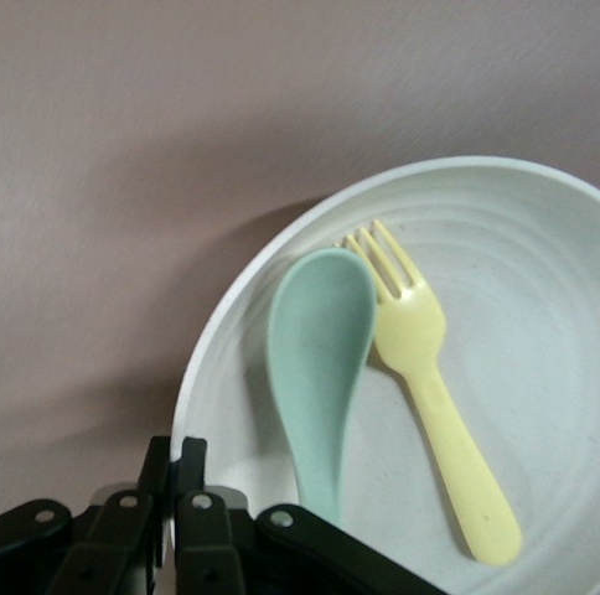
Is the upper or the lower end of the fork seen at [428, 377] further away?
Lower
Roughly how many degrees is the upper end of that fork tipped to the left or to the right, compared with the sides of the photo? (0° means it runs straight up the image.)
20 degrees left
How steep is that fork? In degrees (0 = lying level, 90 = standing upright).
2 degrees
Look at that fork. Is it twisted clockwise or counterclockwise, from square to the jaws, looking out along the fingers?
CCW
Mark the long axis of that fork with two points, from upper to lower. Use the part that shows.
[371, 221] and [494, 565]
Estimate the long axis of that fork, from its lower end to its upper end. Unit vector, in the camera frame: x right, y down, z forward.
[-0.36, -0.88, -0.31]
